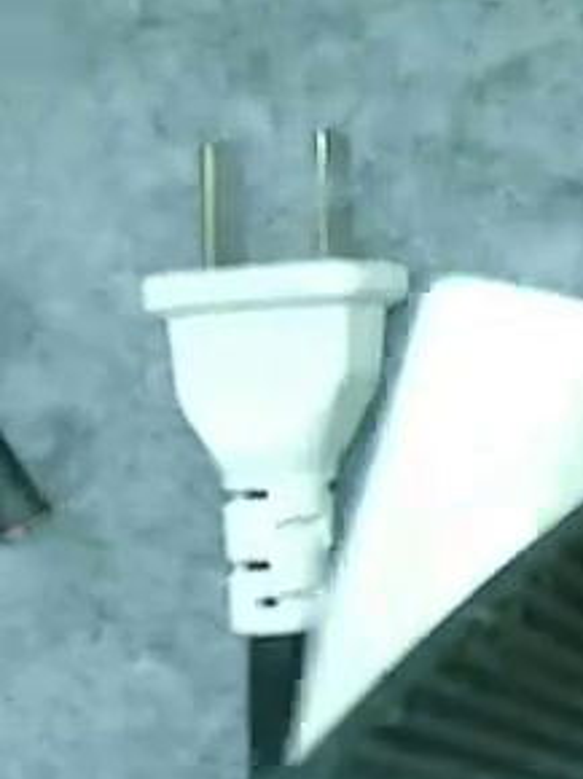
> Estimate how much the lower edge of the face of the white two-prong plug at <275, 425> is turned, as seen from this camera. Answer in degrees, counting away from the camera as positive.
7
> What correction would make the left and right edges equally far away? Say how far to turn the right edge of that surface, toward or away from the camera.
Turn it away from the camera by 28 deg.
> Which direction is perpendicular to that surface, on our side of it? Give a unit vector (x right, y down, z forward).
(-0.46, 0.08, -0.88)
